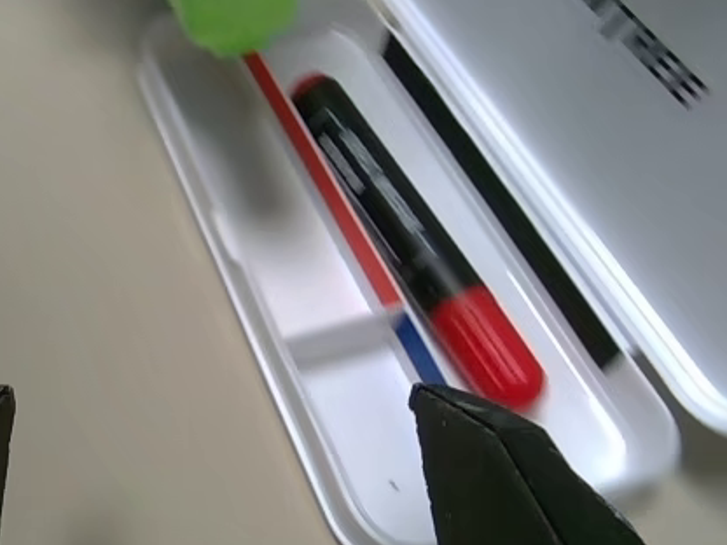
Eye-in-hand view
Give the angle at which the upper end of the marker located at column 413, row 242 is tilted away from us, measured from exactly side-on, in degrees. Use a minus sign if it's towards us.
27
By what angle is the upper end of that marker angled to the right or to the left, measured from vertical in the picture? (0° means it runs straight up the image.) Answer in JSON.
{"direction": "left", "degrees": 34}
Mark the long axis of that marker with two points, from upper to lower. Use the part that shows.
column 304, row 79 and column 523, row 409
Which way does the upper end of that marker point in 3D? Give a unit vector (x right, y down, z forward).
x=-0.47, y=-0.78, z=0.42
